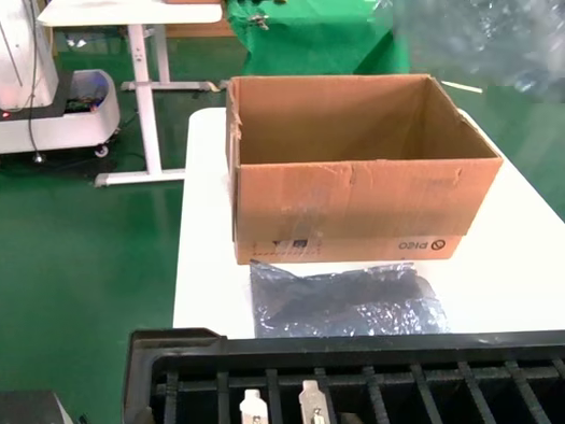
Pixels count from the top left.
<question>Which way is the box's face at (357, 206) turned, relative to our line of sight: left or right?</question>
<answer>right</answer>
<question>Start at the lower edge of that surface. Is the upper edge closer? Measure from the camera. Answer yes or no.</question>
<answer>yes</answer>
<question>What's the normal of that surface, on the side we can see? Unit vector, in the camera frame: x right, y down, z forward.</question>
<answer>(0.13, 0.65, -0.75)</answer>
